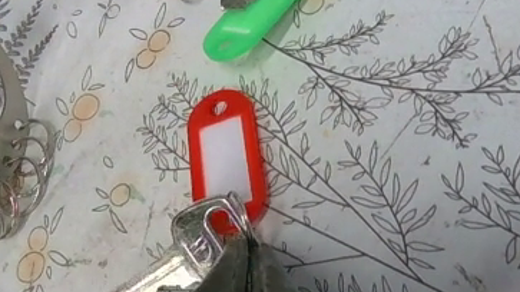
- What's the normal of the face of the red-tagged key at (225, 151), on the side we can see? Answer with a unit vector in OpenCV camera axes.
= (-0.39, -0.43, -0.82)
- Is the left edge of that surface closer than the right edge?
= nope
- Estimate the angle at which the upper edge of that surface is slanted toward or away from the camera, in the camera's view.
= away from the camera by 28°
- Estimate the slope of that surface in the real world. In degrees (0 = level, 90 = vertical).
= 3°
